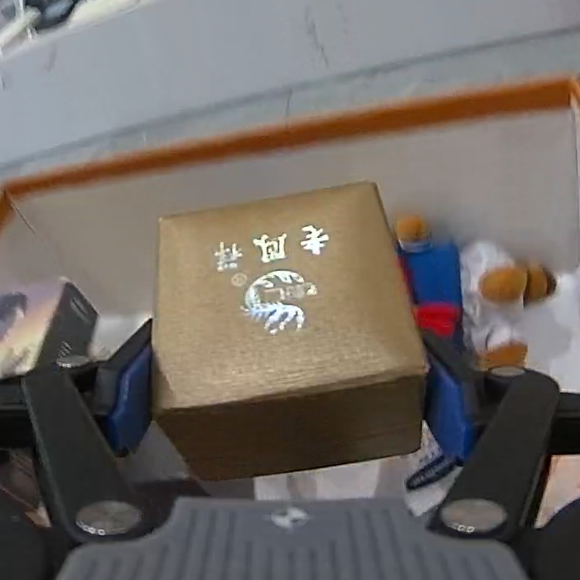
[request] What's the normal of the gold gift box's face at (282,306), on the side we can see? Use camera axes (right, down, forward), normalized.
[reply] x=-0.13, y=-0.57, z=-0.81
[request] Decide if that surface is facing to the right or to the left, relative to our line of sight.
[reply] left
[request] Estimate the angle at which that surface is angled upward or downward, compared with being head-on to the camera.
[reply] 34 degrees up
